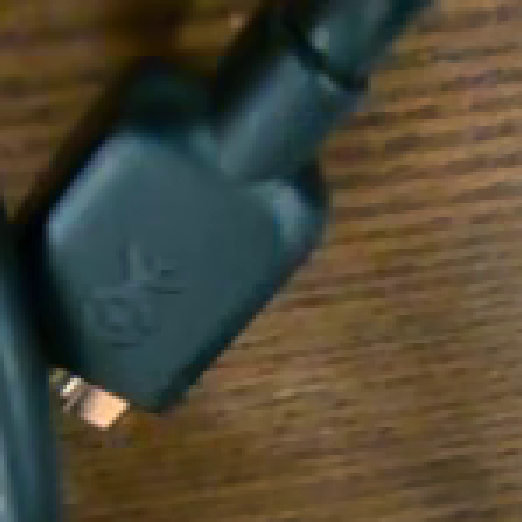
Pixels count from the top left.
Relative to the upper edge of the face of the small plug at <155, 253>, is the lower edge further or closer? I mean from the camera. Further.
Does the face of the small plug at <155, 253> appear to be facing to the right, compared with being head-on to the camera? No.
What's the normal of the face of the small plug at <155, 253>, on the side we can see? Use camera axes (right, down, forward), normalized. [-0.07, 0.47, -0.88]
